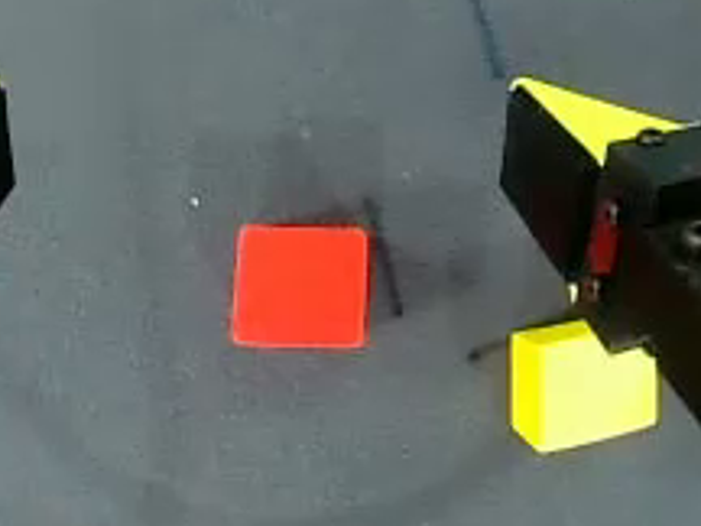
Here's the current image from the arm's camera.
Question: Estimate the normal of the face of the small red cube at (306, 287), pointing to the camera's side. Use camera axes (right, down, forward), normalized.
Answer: x=0.01, y=0.04, z=-1.00

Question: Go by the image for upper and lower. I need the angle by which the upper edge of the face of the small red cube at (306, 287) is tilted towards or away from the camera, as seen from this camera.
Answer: 4° towards.

